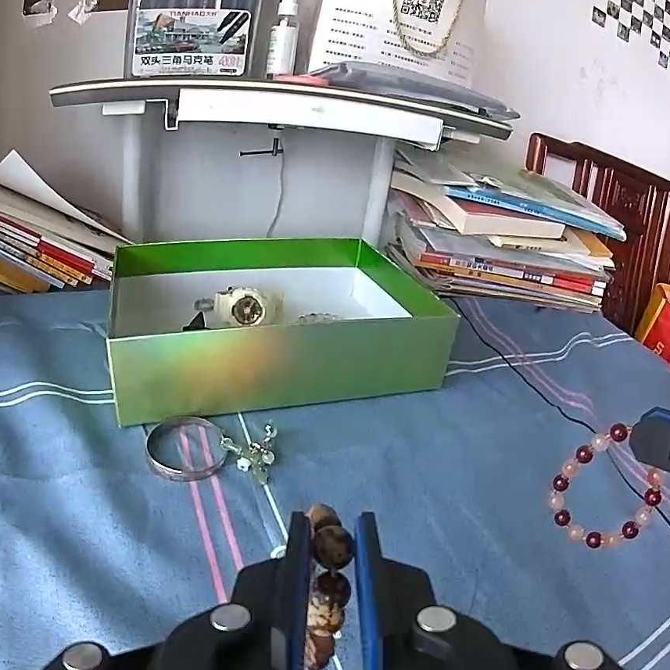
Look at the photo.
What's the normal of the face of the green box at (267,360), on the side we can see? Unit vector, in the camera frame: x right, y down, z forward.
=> (0.36, 0.48, -0.80)
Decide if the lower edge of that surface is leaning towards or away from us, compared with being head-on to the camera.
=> Away.
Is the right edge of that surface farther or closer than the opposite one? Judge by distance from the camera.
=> Farther.
